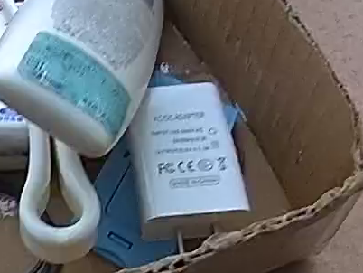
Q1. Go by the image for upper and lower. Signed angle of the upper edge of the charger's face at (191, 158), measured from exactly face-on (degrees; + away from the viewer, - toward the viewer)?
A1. 28

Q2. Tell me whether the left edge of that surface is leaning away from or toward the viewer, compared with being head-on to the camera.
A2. Toward the viewer

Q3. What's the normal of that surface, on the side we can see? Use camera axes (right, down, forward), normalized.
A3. (0.12, -0.50, -0.86)

